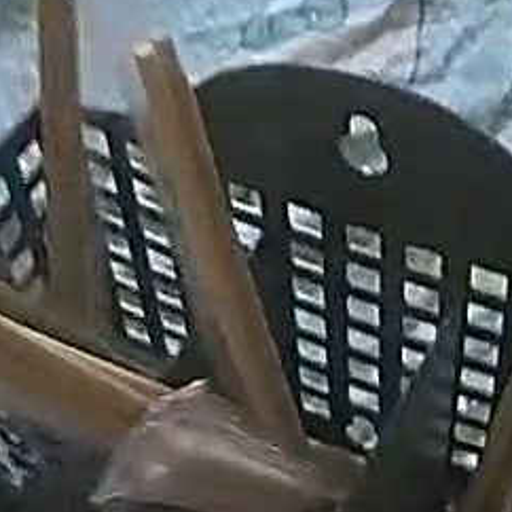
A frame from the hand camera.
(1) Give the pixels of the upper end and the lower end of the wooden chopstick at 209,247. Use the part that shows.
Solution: 149,39 and 273,452
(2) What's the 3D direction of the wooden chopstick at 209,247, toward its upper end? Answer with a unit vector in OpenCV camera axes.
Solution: (-0.21, -0.80, -0.57)
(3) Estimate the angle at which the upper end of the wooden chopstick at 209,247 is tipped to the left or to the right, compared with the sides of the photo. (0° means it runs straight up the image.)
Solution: 17° to the left.
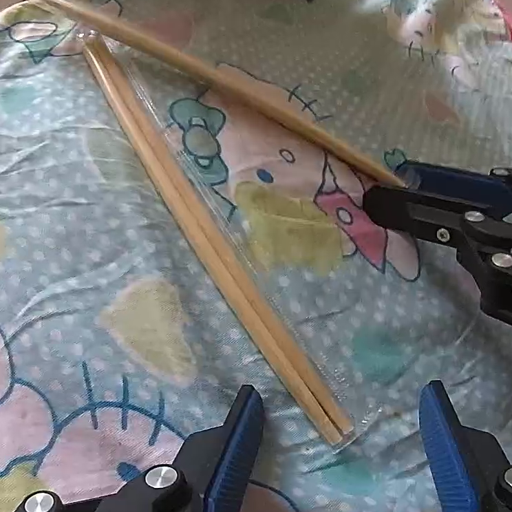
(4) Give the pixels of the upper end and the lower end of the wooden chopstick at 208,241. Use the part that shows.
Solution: 89,39 and 344,438
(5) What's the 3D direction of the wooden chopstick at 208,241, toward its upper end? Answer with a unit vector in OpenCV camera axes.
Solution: (-0.55, -0.80, 0.25)
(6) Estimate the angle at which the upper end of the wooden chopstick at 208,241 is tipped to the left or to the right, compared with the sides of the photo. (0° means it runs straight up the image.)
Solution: 33° to the left.
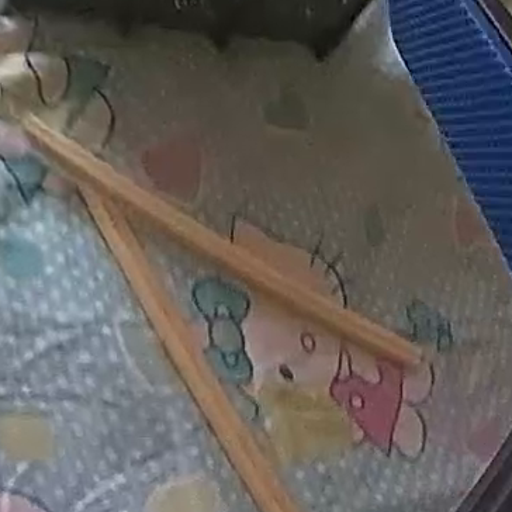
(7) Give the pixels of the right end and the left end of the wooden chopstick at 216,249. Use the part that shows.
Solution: 422,363 and 17,118
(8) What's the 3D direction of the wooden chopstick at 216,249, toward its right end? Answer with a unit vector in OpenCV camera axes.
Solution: (0.80, 0.52, 0.30)
